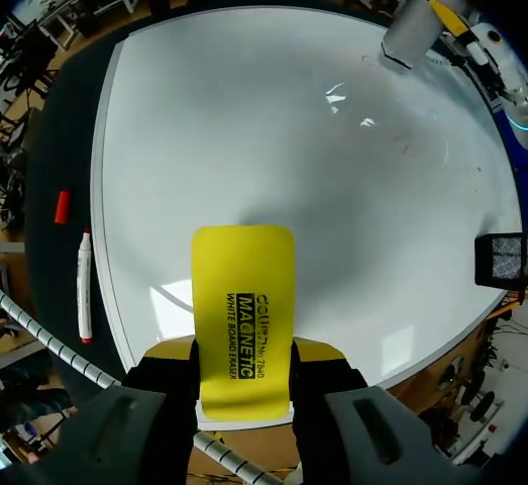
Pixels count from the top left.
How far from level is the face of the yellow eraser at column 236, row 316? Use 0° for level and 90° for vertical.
7°
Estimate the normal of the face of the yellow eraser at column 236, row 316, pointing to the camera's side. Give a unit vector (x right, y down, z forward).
[0.09, -0.16, -0.98]
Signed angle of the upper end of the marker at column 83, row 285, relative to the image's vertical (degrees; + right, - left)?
0
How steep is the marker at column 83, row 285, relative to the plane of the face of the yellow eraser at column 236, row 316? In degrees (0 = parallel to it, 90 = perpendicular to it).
7°
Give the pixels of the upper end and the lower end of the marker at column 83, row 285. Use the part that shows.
column 87, row 228 and column 86, row 343
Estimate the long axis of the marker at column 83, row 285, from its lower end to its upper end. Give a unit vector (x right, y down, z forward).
[0.13, -0.99, 0.05]
